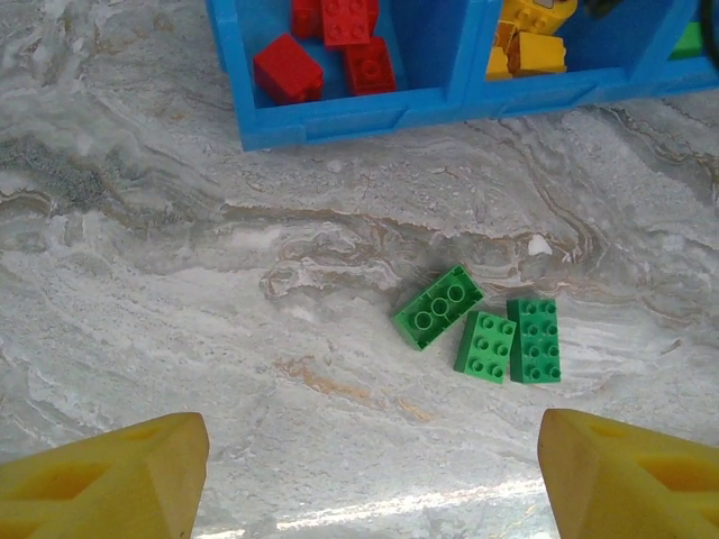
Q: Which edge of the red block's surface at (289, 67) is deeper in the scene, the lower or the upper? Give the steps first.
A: Normal (right, down, forward): x=0.07, y=-0.11, z=-0.99
Result: the upper edge
